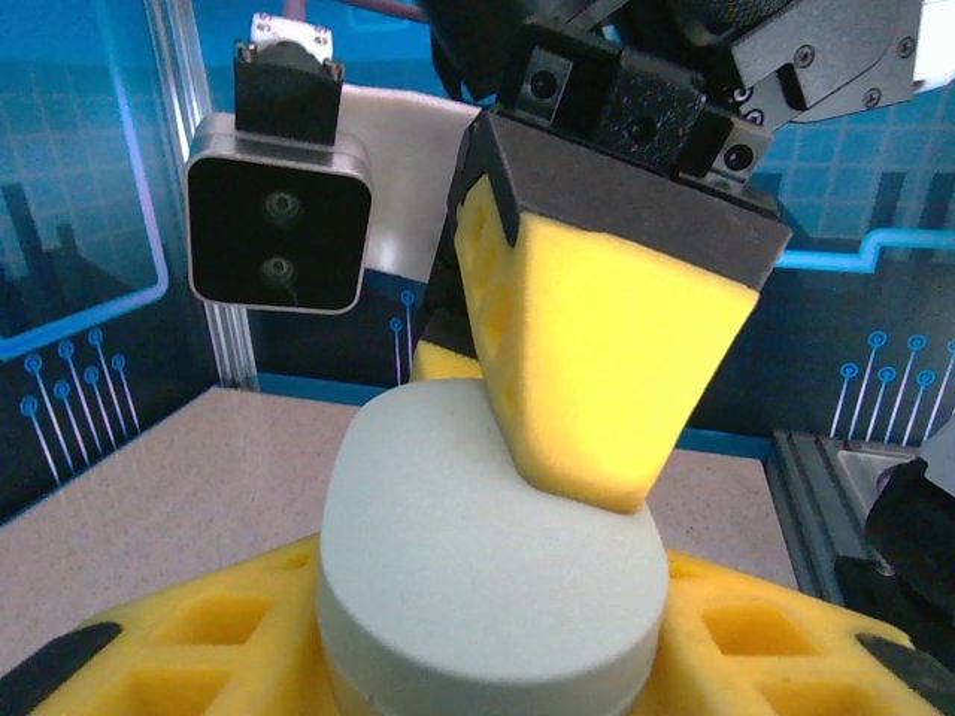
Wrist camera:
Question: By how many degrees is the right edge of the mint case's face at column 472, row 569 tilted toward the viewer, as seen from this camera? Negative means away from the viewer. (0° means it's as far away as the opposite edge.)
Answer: -13

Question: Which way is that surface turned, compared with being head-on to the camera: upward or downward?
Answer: Upward.

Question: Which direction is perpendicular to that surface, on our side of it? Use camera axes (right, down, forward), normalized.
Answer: [0.18, -0.84, -0.52]

